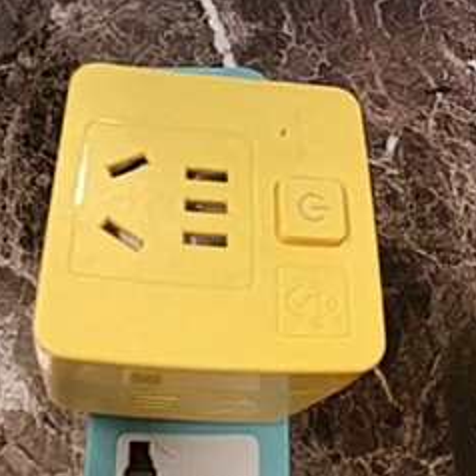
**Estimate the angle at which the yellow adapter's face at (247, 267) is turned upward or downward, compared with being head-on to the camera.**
Up by 21 degrees

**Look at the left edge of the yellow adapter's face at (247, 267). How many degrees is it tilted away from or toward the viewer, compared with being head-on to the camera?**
Toward by 8 degrees

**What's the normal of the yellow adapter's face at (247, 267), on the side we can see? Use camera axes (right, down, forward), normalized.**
(0.11, -0.40, -0.91)

